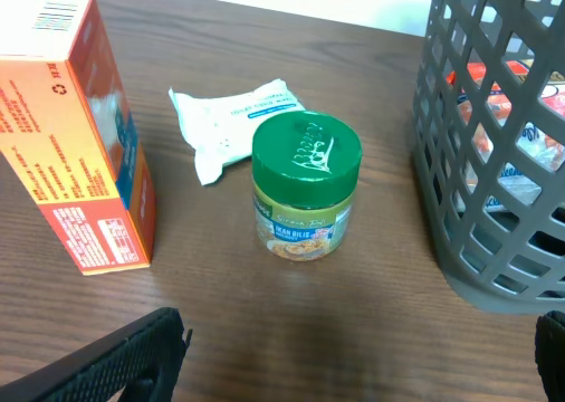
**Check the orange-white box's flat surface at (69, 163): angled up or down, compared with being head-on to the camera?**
Down

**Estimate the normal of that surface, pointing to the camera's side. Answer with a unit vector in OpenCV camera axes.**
(0.17, 0.73, -0.66)

